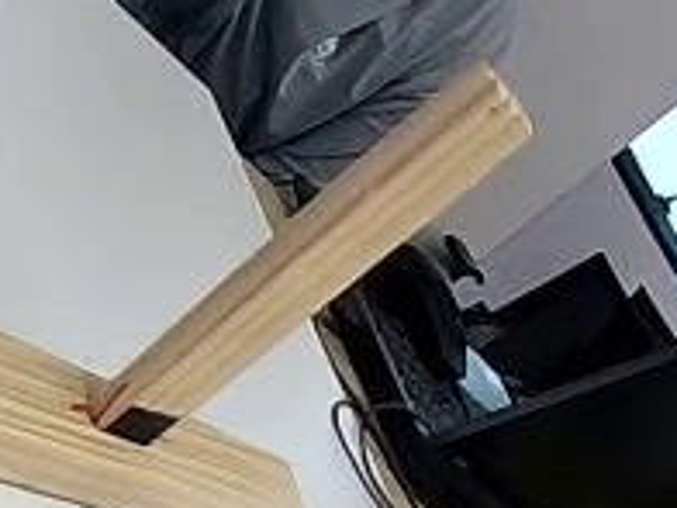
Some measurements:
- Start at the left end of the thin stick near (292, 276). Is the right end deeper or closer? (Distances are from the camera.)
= Closer
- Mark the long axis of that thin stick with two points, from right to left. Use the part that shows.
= (508, 89) and (108, 436)
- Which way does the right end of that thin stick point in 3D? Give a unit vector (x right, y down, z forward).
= (0.77, -0.59, -0.26)
